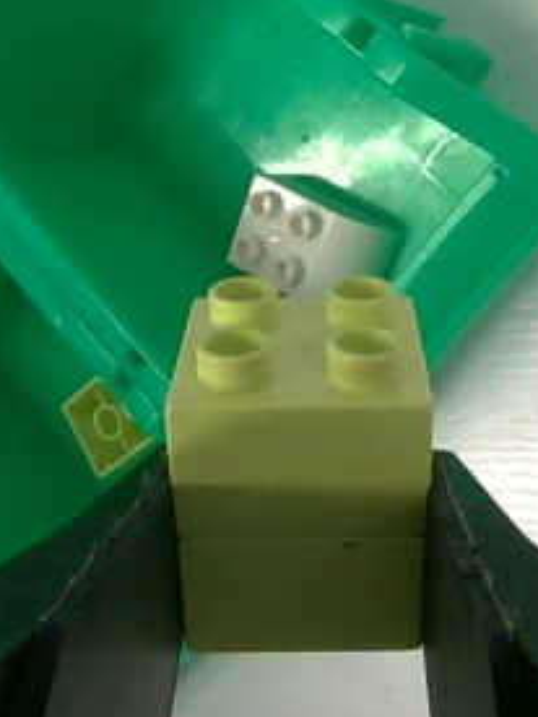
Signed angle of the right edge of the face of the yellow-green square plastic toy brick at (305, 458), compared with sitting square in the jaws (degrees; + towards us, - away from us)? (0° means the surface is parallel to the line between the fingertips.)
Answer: -2
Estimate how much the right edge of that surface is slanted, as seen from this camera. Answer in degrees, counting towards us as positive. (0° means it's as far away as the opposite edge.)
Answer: 1
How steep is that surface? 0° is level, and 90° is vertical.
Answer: 35 degrees
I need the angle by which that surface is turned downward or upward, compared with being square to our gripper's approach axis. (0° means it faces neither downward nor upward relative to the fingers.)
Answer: 23 degrees upward
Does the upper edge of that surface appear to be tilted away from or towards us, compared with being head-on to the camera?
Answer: towards us
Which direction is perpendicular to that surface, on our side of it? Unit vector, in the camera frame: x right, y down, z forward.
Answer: [-0.05, 0.46, -0.89]
